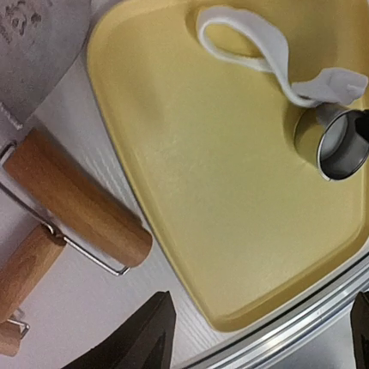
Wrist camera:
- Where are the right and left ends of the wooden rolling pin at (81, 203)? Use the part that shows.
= (148, 253) and (18, 145)
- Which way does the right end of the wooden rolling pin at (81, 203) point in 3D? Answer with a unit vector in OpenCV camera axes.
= (0.63, 0.61, 0.48)
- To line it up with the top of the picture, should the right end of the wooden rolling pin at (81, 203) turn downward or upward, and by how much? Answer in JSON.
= {"turn": "up", "degrees": 40}
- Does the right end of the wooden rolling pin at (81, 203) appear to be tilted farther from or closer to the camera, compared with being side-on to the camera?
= Farther
